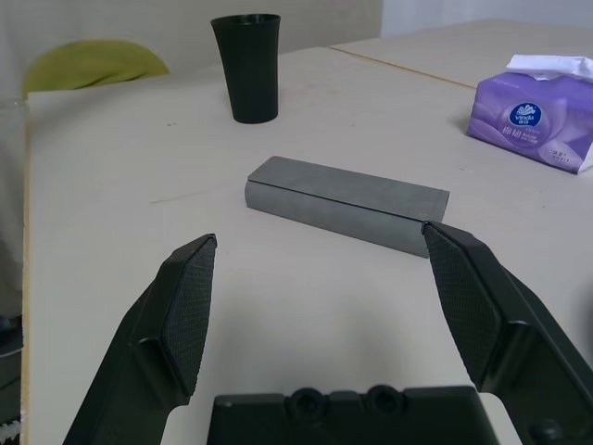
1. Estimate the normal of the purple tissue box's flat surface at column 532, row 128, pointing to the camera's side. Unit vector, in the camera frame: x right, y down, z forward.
[-0.82, 0.35, -0.45]
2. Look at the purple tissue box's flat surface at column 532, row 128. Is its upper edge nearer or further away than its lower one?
Nearer.
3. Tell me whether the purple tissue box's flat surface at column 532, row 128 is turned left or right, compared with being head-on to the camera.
Left.
